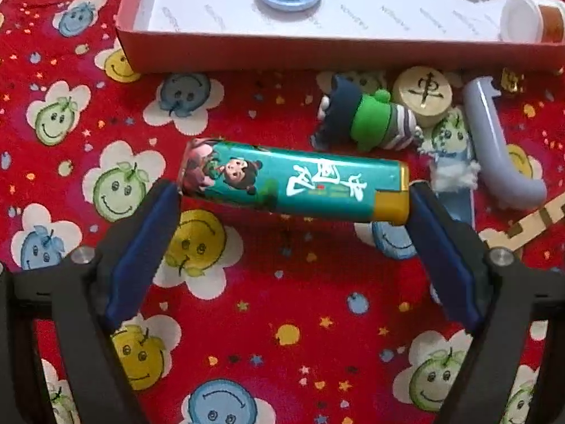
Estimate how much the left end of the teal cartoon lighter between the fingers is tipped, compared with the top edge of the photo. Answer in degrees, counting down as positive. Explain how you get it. Ends: left [180, 163]; right [410, 196]
Result: -8
